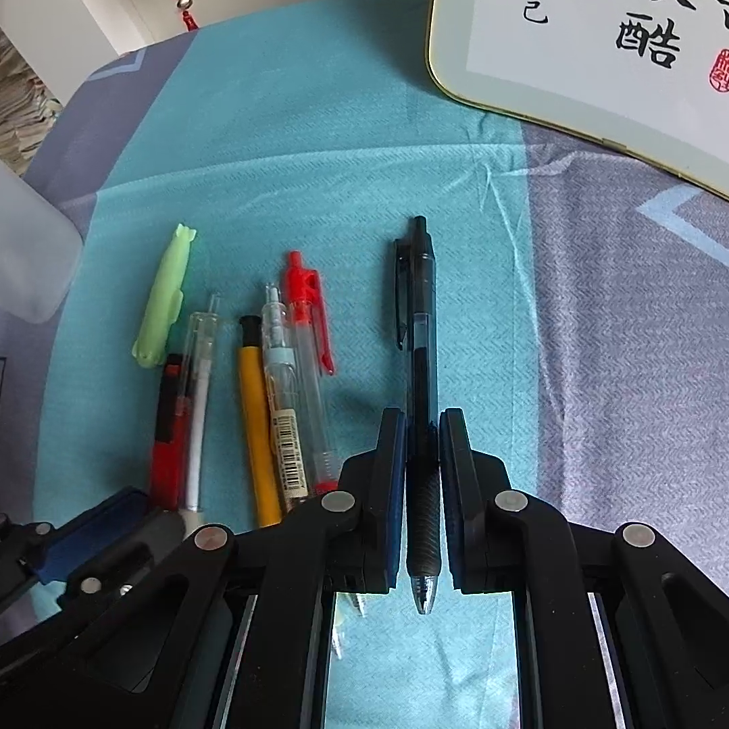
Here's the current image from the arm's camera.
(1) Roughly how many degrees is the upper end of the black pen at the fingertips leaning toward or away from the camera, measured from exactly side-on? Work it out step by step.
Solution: Ends: upper (413, 216); lower (429, 613)
Axis, lower to upper (right, down, forward): [0.02, -0.93, 0.36]
Result: away by 18°
